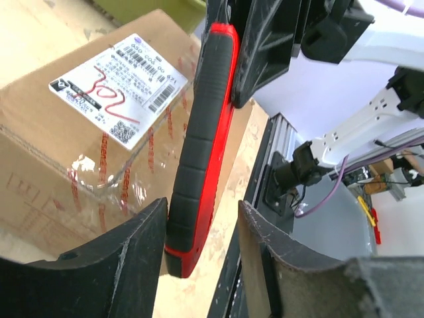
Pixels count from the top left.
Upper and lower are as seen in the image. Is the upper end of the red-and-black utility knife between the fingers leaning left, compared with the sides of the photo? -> no
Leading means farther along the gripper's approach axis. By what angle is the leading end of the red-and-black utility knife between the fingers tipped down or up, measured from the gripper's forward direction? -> 44 deg up
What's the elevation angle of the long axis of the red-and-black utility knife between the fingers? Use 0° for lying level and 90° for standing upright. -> 34 deg
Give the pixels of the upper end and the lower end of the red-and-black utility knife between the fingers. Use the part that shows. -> 231,5 and 178,277
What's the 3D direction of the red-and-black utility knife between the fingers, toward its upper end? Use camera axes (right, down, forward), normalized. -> x=0.19, y=-0.98, z=-0.02
